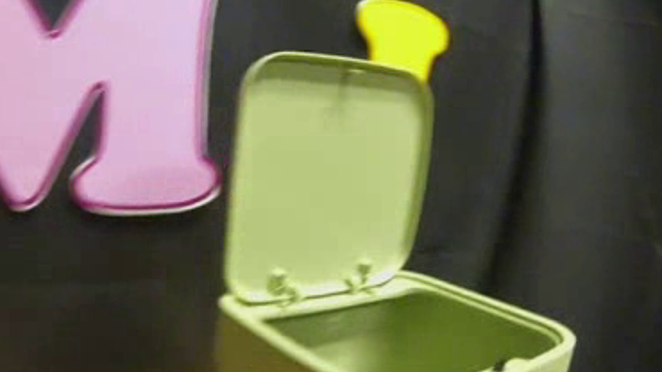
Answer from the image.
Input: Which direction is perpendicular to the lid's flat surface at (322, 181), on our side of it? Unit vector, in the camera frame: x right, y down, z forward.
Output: x=0.63, y=0.22, z=-0.74
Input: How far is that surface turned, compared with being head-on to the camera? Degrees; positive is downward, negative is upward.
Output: 16
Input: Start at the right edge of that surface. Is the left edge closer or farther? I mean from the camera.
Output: Closer.
